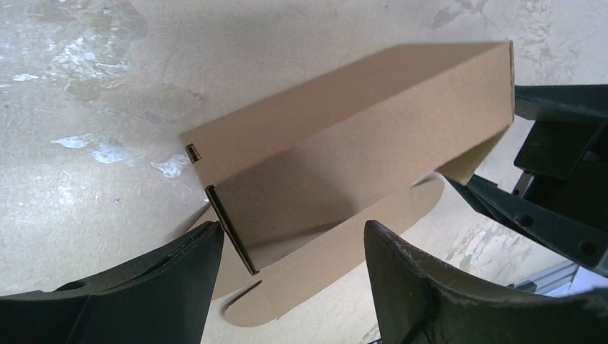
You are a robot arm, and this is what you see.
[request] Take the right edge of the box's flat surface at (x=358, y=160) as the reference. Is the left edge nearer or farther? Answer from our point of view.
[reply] nearer
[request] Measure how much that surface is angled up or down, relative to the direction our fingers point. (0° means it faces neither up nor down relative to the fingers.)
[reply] 32 deg up
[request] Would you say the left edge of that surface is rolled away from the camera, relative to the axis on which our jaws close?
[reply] no
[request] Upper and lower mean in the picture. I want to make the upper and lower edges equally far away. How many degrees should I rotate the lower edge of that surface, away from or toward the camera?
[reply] turn it 15 deg toward the camera
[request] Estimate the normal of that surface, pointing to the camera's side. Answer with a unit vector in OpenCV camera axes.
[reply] [0.41, 0.24, -0.88]
